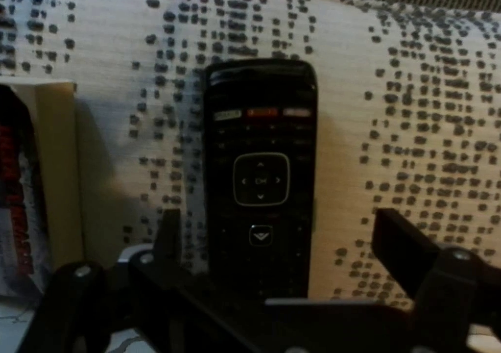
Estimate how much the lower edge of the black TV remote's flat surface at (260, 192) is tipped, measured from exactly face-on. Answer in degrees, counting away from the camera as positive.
21

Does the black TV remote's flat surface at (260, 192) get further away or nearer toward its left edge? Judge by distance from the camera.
Nearer.

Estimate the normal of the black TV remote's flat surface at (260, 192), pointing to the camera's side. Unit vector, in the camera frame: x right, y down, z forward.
(0.11, 0.31, -0.94)

